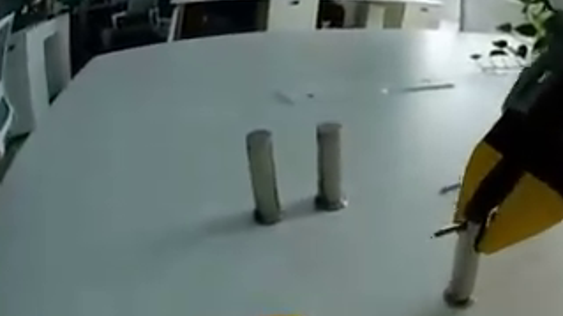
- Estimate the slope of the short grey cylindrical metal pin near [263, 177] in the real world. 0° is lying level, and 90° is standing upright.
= 86°.
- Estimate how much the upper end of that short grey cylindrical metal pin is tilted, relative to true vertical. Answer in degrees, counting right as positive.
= -1
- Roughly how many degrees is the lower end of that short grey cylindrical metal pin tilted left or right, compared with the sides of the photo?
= Right by 8°.
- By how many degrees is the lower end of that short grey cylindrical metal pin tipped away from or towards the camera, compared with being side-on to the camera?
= Away from the camera by 27°.
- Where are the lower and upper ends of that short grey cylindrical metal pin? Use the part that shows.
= [270, 223] and [257, 130]
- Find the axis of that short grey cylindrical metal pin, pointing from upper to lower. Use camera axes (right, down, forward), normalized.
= (0.09, 0.91, 0.40)
